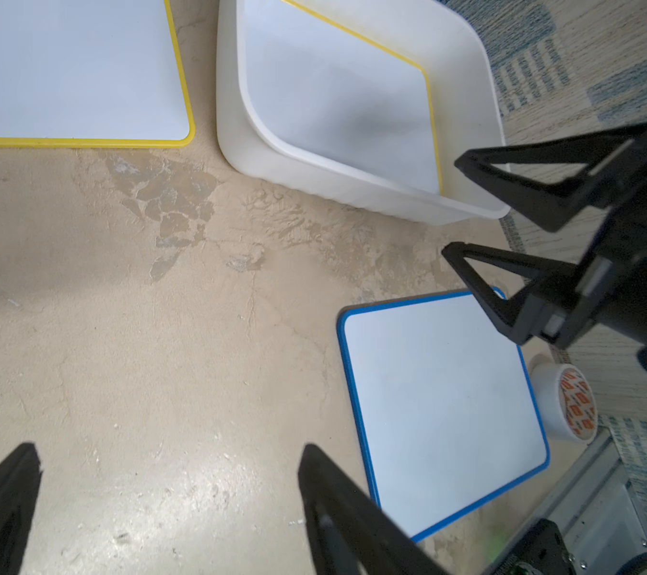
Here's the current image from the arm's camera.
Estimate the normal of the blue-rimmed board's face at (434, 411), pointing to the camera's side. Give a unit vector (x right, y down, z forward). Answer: [0.69, -0.18, -0.70]
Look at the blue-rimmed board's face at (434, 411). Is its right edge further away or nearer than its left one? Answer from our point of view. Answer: further away
